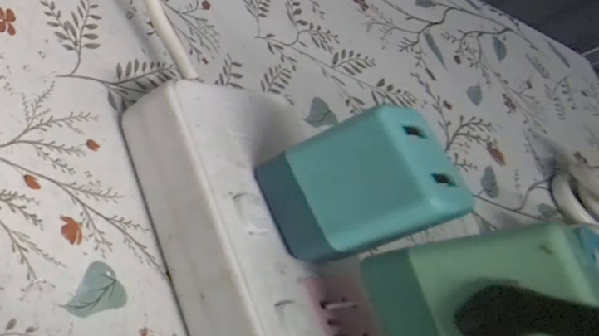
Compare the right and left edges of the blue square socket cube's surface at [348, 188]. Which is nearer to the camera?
right
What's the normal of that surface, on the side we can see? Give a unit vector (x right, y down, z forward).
[-0.47, -0.03, -0.88]
